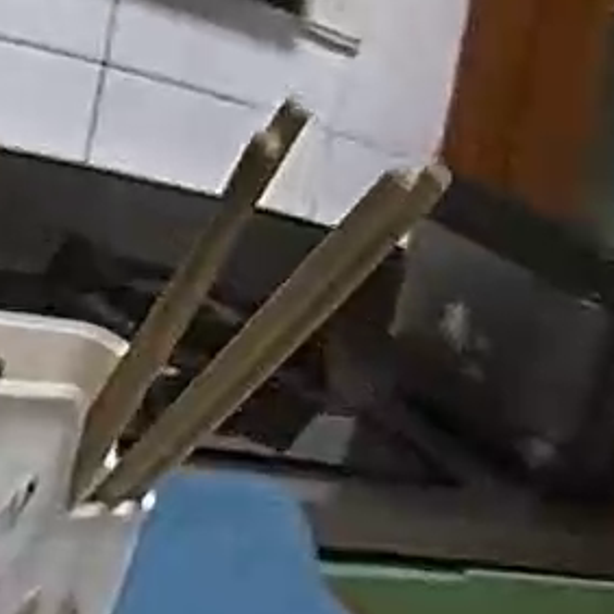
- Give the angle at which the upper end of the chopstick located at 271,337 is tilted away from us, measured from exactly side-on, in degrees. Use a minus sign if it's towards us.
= -30
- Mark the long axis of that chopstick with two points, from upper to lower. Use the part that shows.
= 436,159 and 96,511
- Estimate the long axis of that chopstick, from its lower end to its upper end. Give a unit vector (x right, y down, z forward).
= [0.64, -0.62, -0.45]
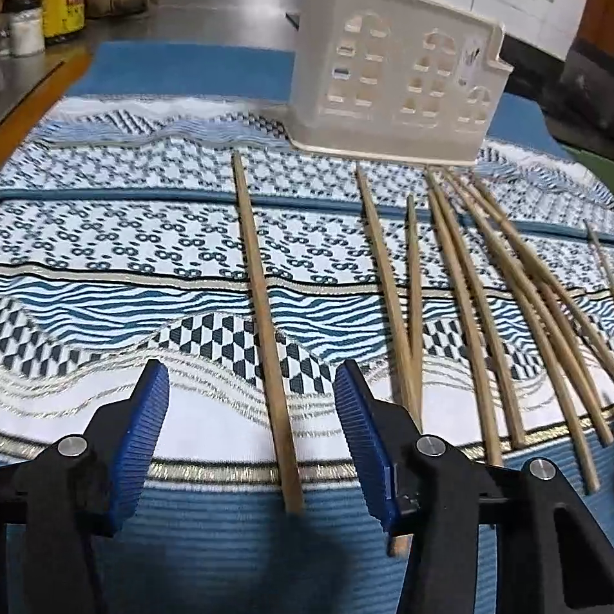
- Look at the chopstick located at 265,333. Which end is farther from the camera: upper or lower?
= The upper end.
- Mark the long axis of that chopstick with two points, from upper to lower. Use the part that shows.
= 235,151 and 295,513
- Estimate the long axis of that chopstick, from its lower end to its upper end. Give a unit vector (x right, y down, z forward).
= [-0.20, -0.81, 0.56]
